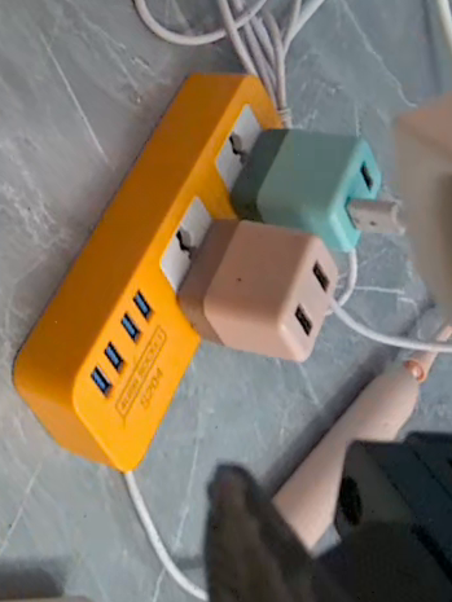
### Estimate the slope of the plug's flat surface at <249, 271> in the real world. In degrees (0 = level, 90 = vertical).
88 degrees

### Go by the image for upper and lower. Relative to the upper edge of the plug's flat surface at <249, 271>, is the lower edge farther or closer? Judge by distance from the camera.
closer

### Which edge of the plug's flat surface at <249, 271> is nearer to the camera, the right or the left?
right

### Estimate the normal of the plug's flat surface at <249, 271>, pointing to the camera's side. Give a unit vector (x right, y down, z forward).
x=-0.39, y=-0.55, z=-0.74

